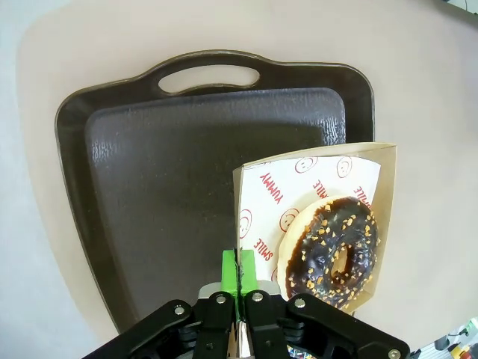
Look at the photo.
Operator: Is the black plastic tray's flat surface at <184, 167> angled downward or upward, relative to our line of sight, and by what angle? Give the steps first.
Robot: Normal (right, down, forward): [0.08, 0.25, -0.97]
Result: Downward by 12 deg
